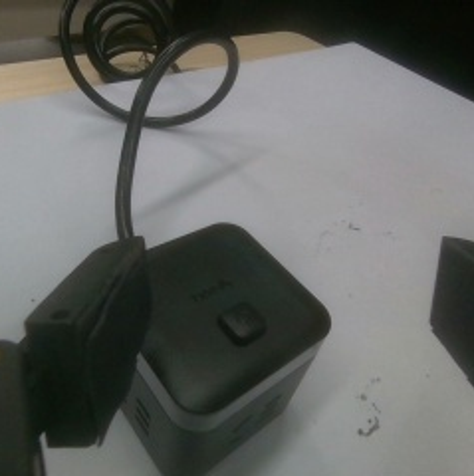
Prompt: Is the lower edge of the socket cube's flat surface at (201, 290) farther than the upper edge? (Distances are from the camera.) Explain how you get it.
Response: Normal (right, down, forward): (0.20, -0.71, -0.68)
Result: No.

